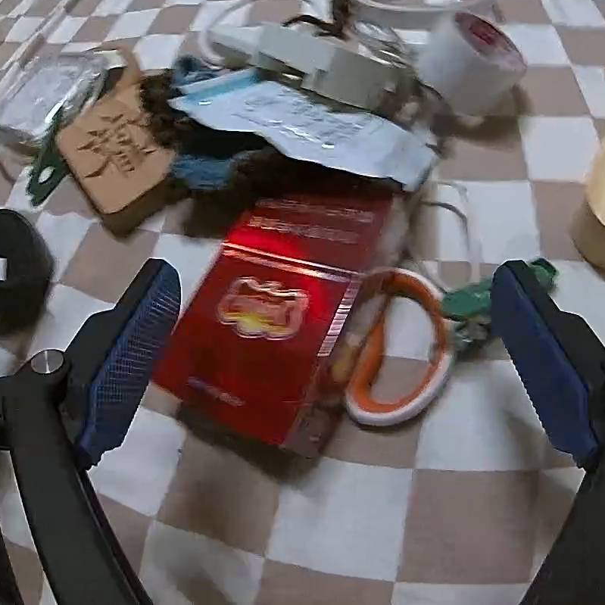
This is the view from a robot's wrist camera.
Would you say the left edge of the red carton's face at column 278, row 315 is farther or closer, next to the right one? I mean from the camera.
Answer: farther
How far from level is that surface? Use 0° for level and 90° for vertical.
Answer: 7 deg
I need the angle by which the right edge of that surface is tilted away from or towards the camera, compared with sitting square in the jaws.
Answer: 15 deg towards
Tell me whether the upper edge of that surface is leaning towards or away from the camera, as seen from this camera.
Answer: away
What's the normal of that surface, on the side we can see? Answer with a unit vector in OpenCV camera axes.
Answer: (-0.31, -0.42, -0.85)
